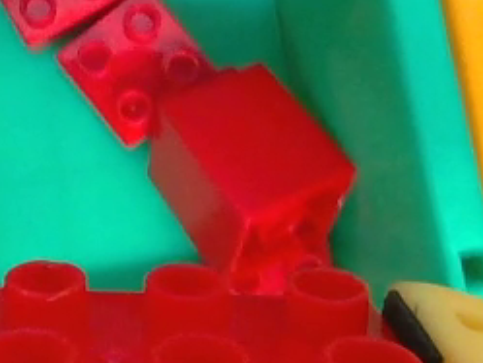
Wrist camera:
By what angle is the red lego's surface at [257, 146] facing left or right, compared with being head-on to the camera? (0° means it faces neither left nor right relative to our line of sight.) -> 10° right
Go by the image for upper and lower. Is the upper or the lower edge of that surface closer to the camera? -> Lower
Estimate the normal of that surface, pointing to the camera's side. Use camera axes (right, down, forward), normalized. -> (0.12, -0.53, -0.84)
